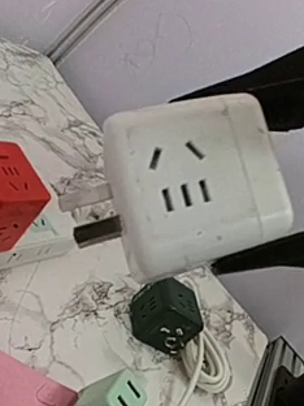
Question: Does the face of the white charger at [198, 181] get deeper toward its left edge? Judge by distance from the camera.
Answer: no

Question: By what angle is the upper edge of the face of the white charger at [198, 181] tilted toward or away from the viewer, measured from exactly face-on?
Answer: away by 17°

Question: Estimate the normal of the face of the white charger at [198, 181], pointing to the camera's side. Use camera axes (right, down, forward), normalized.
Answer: (0.10, -0.24, -0.97)

